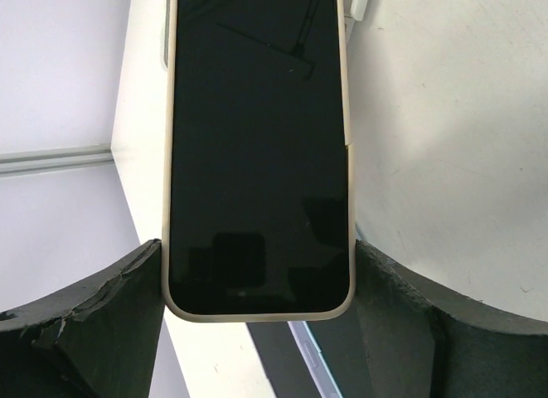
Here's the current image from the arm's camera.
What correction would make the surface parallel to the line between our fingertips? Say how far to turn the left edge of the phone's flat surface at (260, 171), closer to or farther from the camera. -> Turn it farther from the camera by 2°
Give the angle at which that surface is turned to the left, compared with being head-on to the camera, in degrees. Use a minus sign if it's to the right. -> -1
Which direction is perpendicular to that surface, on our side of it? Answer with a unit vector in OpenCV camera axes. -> x=0.05, y=-0.05, z=-1.00
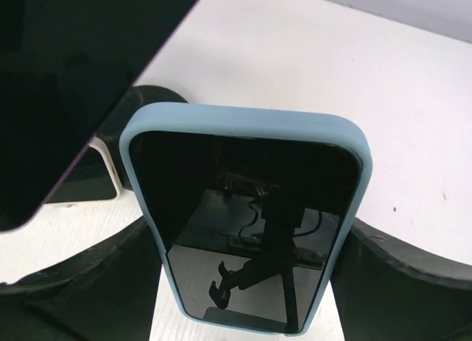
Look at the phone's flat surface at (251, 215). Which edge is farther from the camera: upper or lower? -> Lower
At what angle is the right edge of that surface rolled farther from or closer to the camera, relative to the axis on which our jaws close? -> Closer by 7°
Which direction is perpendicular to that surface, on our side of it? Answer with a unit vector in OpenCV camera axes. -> x=-0.16, y=0.63, z=-0.76
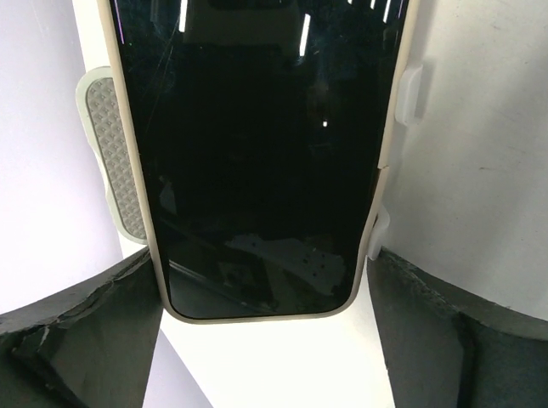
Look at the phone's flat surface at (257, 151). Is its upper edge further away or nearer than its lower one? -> Nearer
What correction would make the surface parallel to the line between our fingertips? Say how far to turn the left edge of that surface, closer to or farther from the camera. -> Turn it farther from the camera by 4°
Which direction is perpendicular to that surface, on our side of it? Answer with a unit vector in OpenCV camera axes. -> x=0.06, y=0.52, z=-0.85
